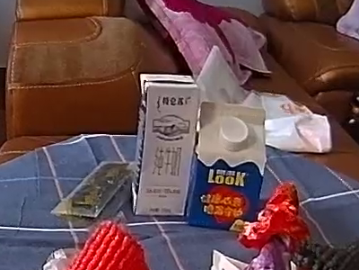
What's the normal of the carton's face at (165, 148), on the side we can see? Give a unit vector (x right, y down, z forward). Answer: (0.17, 0.35, -0.92)
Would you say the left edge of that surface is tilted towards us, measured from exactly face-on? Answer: Yes
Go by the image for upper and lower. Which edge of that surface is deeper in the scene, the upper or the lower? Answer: Lower
